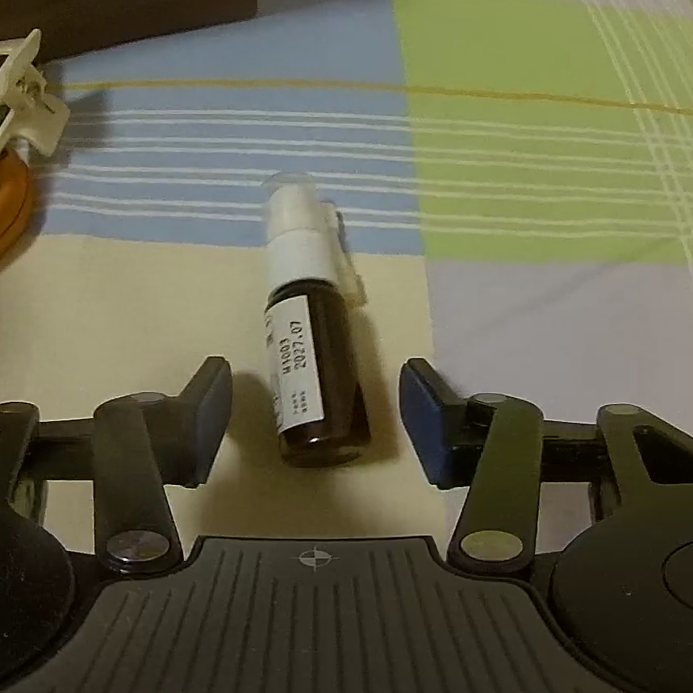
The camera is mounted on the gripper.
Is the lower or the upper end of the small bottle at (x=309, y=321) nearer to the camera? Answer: the lower end
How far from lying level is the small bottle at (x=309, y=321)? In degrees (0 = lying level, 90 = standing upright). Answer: 8°
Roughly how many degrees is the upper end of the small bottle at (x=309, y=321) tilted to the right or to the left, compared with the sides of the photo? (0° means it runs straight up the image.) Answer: 7° to the left
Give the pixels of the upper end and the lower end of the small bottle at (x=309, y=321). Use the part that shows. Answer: (x=291, y=175) and (x=328, y=466)
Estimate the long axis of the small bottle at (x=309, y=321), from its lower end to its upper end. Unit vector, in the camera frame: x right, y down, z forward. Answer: (-0.14, -0.87, 0.48)
